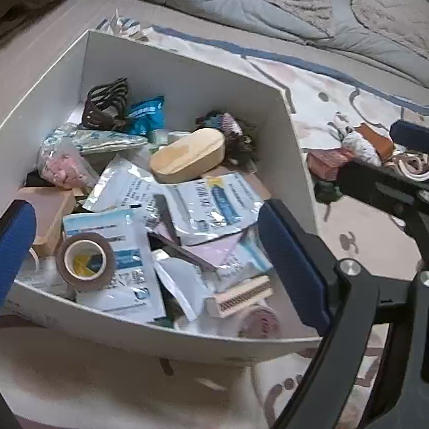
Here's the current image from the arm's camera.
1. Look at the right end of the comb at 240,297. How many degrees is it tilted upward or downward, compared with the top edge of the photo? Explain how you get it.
Ends: right 271,280; left 207,312
Result: up by 27 degrees
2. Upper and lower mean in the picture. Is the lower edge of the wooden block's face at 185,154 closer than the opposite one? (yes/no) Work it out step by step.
Normal (right, down, forward): (0.02, -0.51, -0.86)
Result: yes
